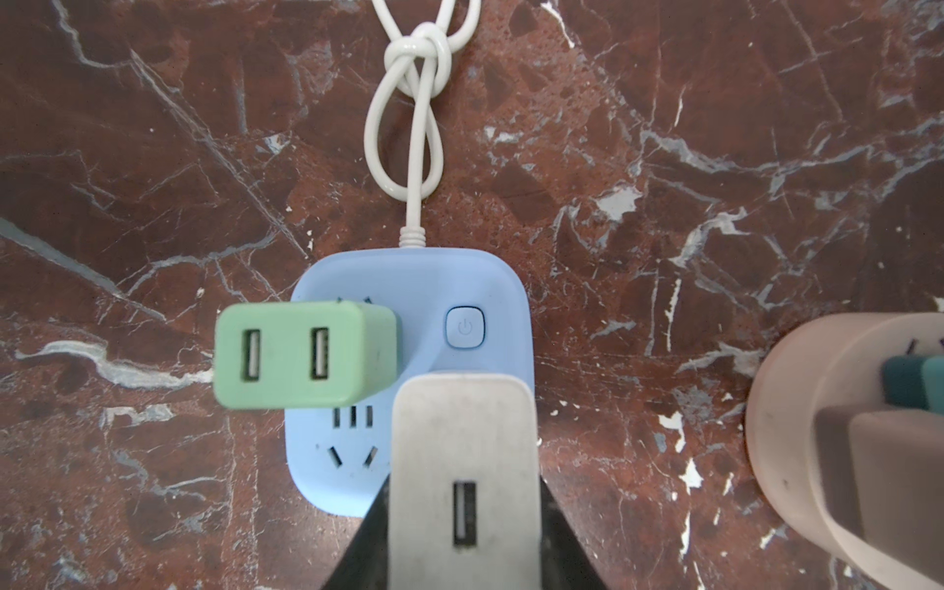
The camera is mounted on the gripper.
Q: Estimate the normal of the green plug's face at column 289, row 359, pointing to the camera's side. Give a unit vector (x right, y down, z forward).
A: x=0.00, y=-0.10, z=-0.99
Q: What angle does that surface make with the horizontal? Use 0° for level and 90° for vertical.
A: 2 deg
